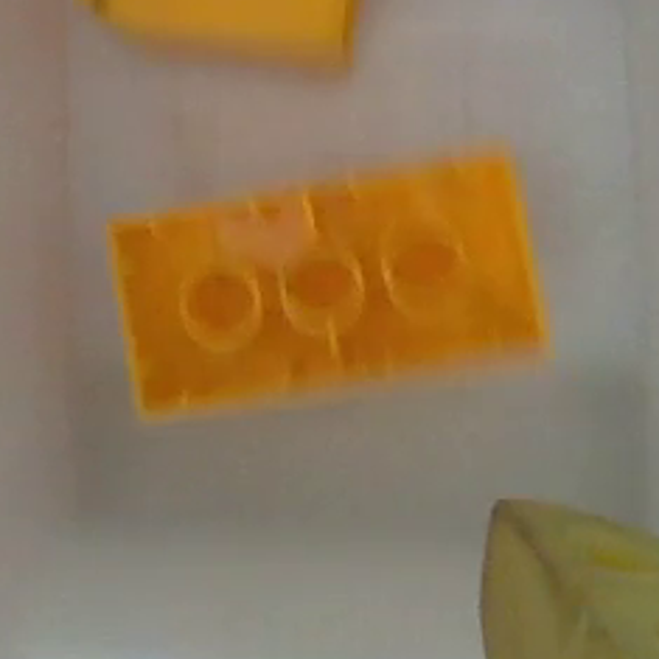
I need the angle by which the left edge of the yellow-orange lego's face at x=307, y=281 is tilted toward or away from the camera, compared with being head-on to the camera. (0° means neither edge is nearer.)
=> Away by 3 degrees.
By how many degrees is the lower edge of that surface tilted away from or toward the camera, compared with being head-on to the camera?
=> Away by 5 degrees.
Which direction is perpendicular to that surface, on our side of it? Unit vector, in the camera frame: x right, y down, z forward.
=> x=-0.03, y=0.14, z=-0.99
